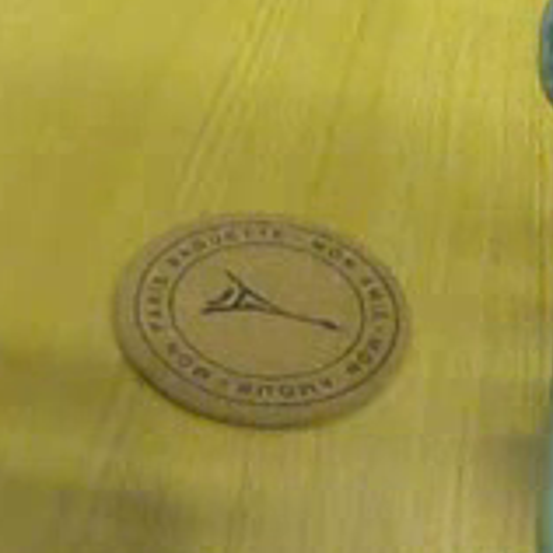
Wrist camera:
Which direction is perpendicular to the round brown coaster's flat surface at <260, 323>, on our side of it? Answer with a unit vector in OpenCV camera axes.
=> (0.07, -0.69, -0.72)
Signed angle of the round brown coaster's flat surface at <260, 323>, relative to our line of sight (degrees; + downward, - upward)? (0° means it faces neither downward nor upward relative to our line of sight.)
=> -41
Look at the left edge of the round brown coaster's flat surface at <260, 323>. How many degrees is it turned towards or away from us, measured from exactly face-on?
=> 4 degrees towards
